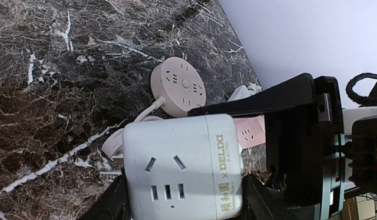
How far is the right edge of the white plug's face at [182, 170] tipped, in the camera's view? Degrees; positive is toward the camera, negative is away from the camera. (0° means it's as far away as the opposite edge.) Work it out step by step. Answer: Normal (right, down, forward): [0.00, -0.12, -0.99]
Result: 2
